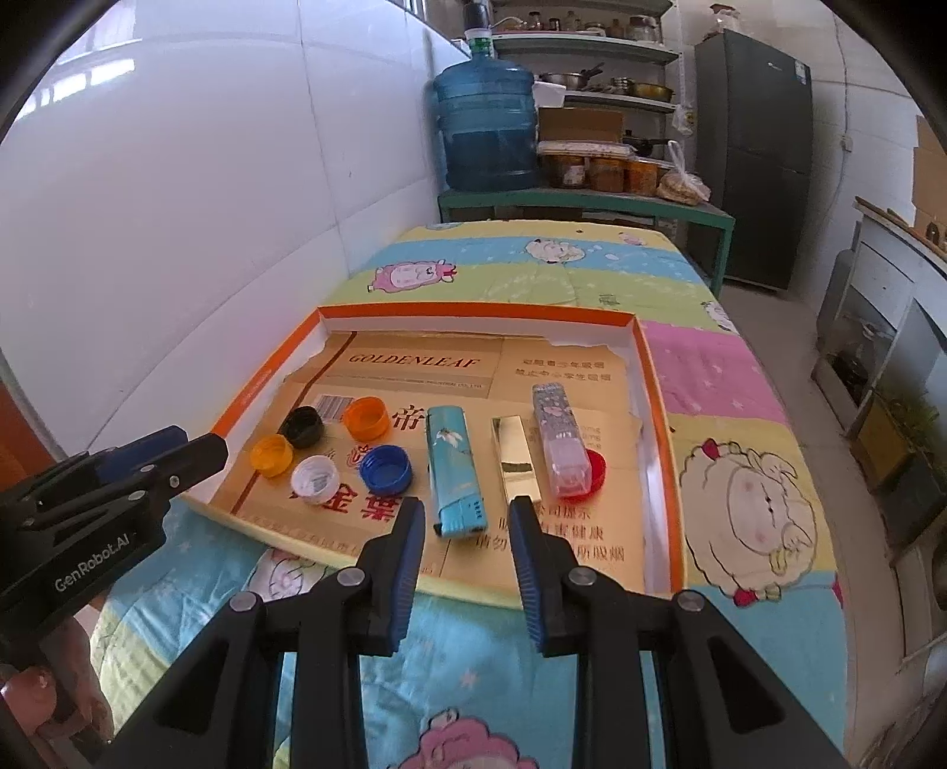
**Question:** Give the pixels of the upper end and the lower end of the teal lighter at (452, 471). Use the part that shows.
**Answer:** (443, 405) and (461, 537)

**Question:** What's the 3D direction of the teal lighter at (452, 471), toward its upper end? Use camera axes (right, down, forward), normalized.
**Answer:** [-0.15, -0.67, 0.73]

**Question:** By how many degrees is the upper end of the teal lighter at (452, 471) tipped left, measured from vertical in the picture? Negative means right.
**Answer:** 8

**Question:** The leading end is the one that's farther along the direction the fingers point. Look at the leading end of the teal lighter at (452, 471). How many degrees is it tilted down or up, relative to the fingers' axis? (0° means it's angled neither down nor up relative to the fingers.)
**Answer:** up by 32°

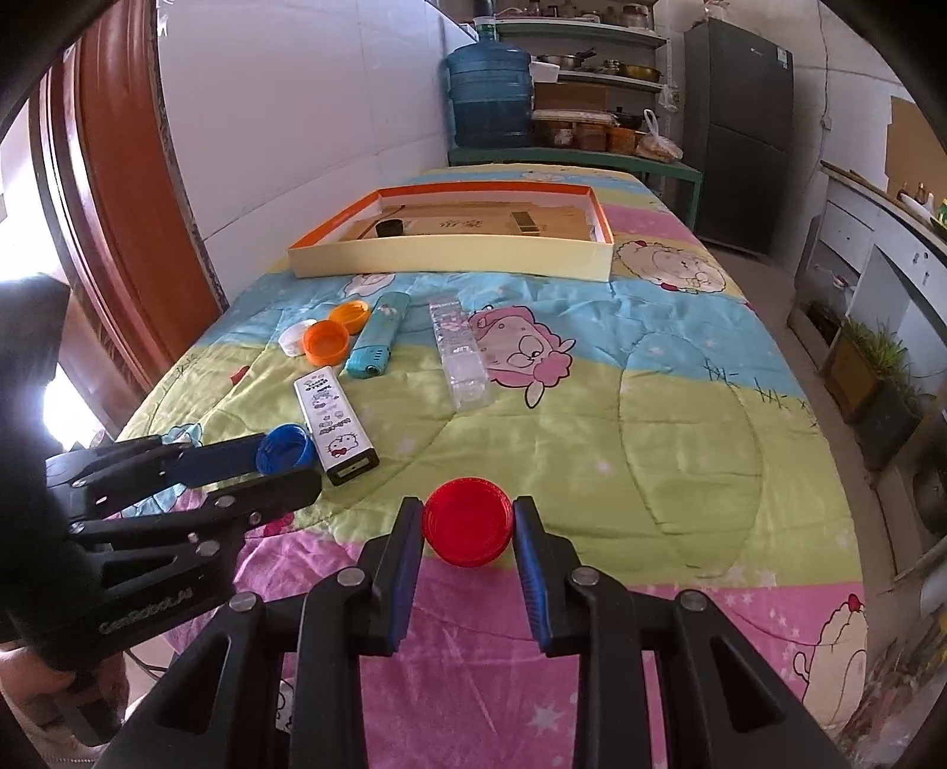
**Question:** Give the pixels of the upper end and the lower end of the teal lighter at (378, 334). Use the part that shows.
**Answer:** (401, 290) and (357, 379)

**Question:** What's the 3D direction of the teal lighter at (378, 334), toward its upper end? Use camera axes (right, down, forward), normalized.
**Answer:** [0.11, -0.70, 0.70]

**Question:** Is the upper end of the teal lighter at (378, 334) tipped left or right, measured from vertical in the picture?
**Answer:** right

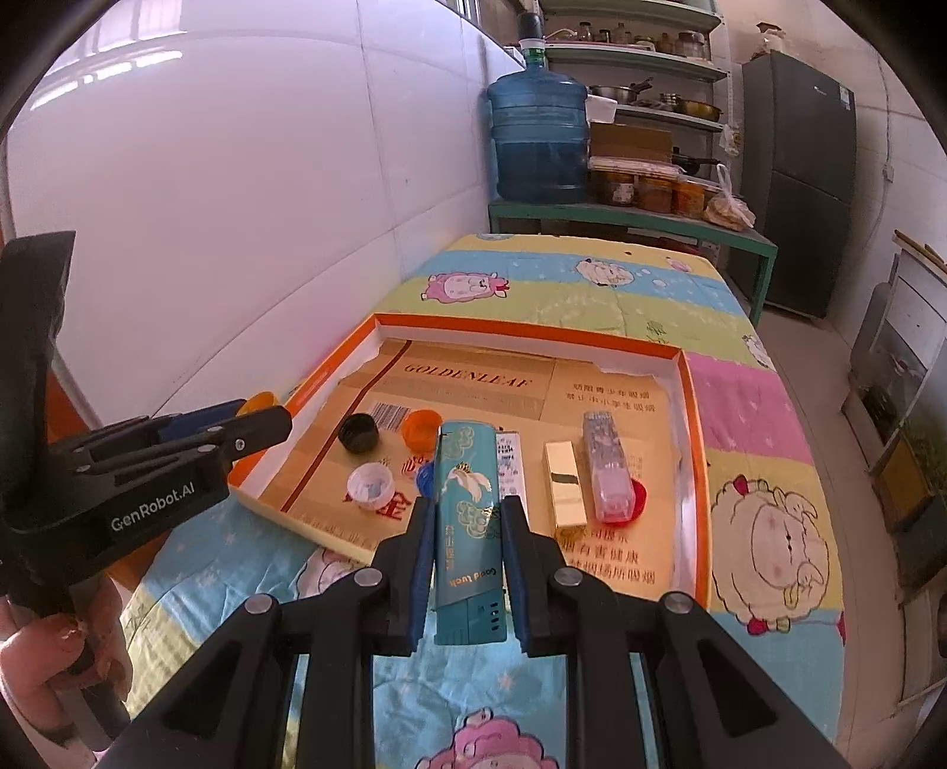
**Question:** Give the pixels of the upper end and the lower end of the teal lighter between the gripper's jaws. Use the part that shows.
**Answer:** (468, 421) and (467, 645)

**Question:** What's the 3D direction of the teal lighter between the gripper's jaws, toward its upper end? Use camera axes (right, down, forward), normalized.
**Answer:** [0.00, -0.78, 0.62]

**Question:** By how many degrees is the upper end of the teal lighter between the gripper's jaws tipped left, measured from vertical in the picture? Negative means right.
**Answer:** 0

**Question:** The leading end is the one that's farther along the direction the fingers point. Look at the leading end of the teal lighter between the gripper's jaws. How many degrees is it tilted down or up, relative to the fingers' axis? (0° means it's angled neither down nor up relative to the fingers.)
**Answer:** up by 41°

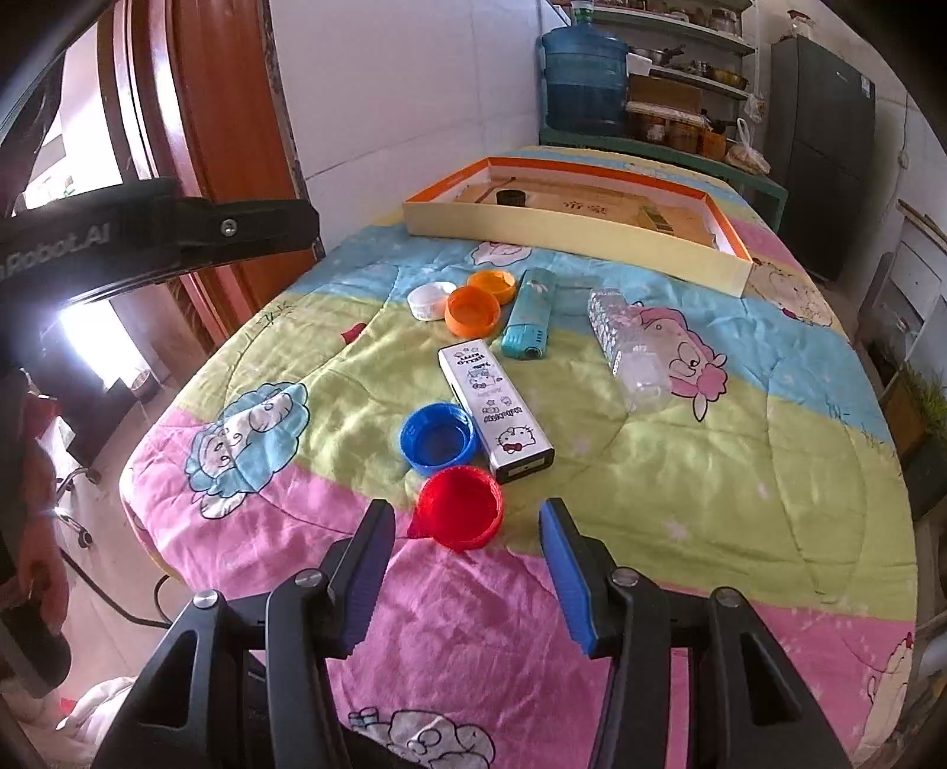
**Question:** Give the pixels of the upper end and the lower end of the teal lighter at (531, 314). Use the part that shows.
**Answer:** (542, 268) and (520, 360)

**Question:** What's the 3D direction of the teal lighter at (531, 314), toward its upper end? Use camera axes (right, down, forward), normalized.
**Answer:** [0.25, -0.73, 0.63]

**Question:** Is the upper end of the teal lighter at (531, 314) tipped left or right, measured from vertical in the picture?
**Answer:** right

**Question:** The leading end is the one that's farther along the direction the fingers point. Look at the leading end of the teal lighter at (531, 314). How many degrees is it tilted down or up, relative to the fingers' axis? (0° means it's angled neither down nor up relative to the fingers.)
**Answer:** up by 39°

